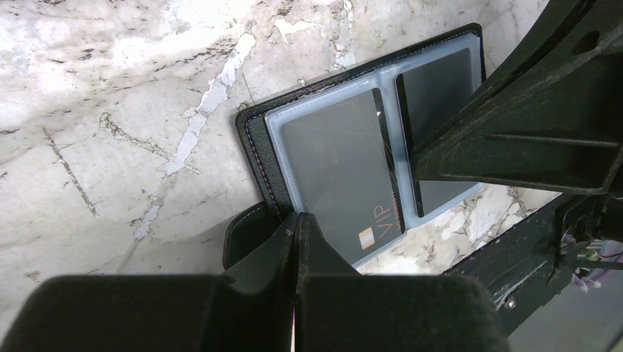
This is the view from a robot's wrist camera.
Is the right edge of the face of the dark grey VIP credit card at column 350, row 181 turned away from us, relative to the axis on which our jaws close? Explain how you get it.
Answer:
Normal (right, down, forward): (0.46, 0.21, -0.86)
Line between the fingertips: (1.00, 0.00, 0.00)
Result: yes
